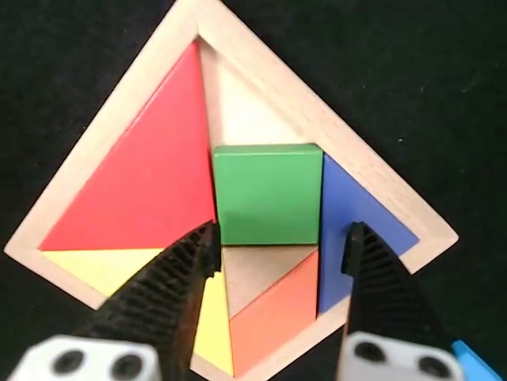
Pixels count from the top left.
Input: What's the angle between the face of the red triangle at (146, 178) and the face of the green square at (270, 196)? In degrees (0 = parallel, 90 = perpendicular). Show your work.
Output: Normal (right, down, forward): [-0.04, 0.43, -0.90]
Other normal: [-0.04, 0.42, -0.90]
Result: 1 degree.
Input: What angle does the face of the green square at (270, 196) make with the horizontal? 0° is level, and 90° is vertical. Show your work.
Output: Normal (right, down, forward): [-0.04, 0.42, -0.90]
Up: [-0.04, 0.42, -0.91]
Result: 1 degree.
